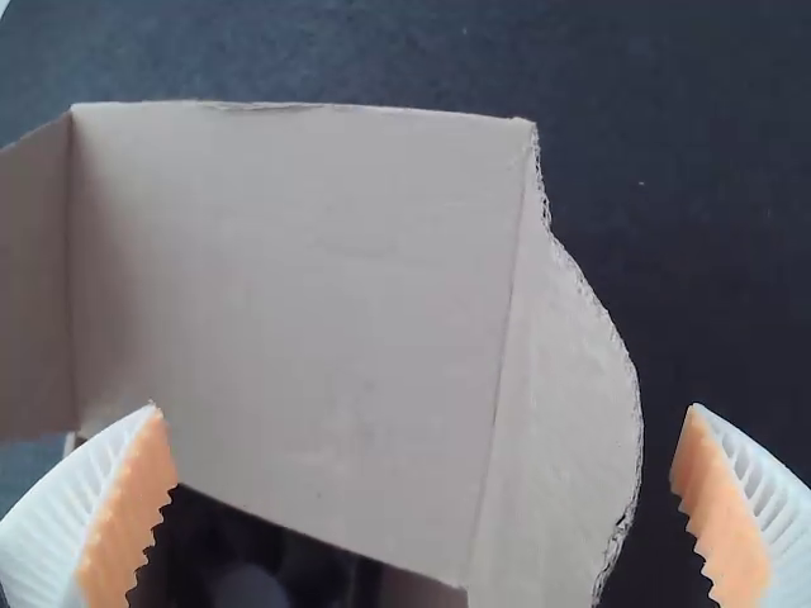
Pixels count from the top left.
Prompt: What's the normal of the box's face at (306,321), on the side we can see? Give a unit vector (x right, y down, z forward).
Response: (-0.37, 0.16, -0.91)

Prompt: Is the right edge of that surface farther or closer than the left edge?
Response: closer

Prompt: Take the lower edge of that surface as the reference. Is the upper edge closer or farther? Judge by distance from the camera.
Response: closer

